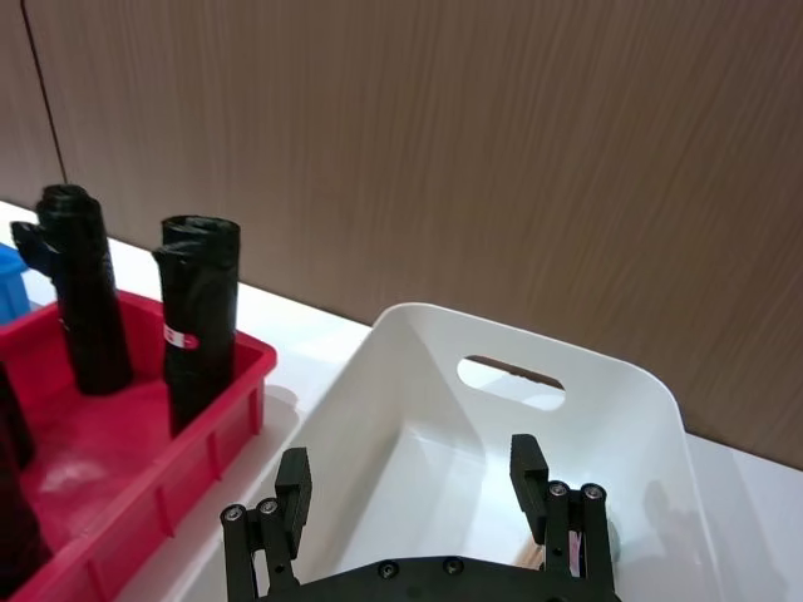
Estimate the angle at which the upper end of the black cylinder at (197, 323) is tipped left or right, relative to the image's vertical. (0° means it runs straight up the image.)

2° right

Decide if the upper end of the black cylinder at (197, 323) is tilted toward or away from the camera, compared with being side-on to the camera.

toward the camera

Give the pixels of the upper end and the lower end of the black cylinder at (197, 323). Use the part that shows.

(201, 216) and (193, 433)

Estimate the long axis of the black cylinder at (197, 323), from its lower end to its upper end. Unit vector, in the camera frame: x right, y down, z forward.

[0.20, -0.89, -0.40]

